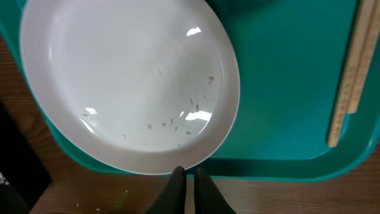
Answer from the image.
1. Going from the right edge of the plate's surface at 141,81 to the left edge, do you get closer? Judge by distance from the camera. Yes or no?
no
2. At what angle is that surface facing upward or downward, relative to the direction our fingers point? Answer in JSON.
{"direction": "down", "degrees": 1}
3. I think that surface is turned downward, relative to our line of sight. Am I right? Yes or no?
yes
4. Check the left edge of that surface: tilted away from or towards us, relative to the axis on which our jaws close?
away
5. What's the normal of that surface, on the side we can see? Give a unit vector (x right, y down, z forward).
x=-0.18, y=0.44, z=-0.88
